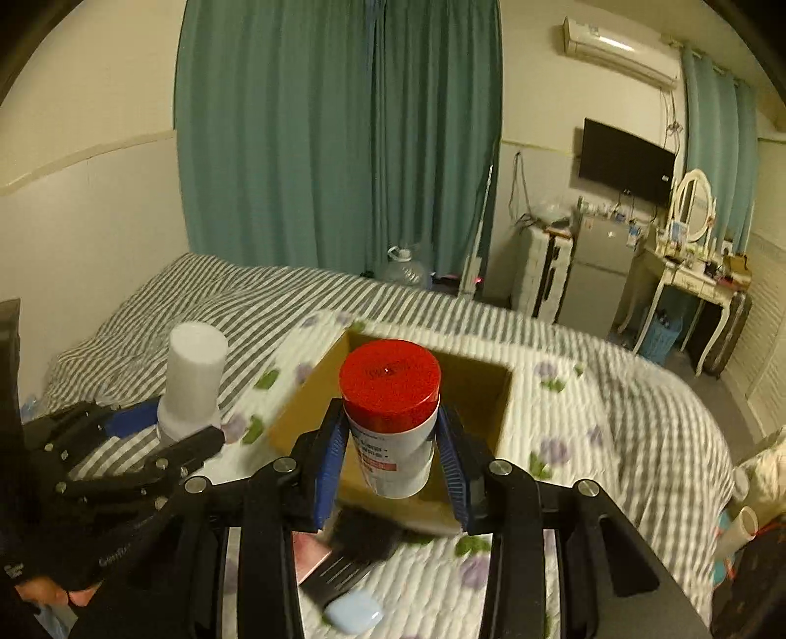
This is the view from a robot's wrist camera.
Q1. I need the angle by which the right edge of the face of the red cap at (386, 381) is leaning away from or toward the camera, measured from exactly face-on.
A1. Toward by 5°

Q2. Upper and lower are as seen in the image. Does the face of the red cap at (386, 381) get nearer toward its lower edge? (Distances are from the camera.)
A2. Yes

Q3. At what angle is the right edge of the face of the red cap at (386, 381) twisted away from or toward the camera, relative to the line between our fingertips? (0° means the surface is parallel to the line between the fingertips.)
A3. Toward by 3°

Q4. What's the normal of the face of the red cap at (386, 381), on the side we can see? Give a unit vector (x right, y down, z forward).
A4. x=-0.05, y=-0.80, z=-0.60

